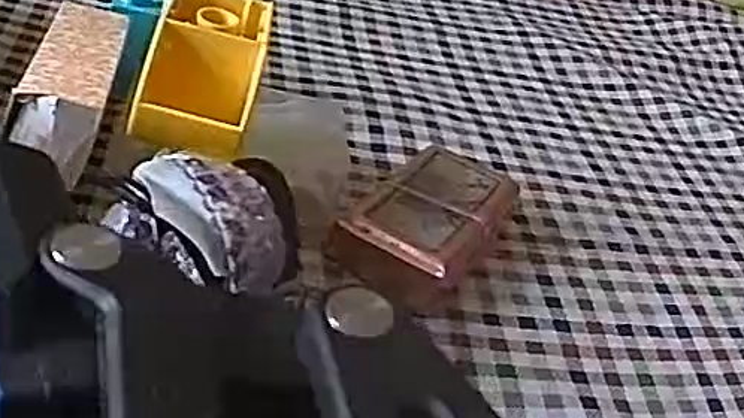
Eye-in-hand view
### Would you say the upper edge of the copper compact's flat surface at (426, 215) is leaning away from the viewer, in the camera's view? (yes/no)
Yes.

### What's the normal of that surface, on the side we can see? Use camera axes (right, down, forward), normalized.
x=0.29, y=-0.82, z=-0.50

